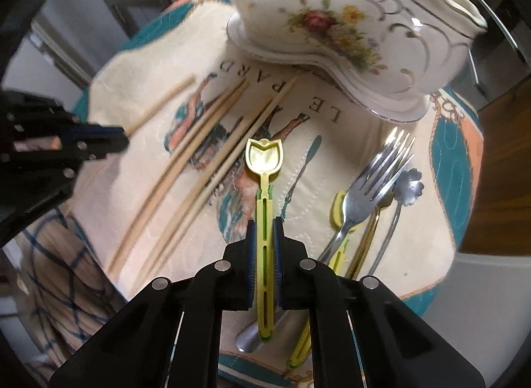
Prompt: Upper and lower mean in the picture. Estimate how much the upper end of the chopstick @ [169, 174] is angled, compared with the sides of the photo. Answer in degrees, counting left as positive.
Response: -34

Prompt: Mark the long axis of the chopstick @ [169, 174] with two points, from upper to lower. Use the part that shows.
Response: [245, 78] and [111, 278]

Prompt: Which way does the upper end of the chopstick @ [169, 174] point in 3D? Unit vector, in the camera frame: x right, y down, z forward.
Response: [0.56, -0.82, 0.08]

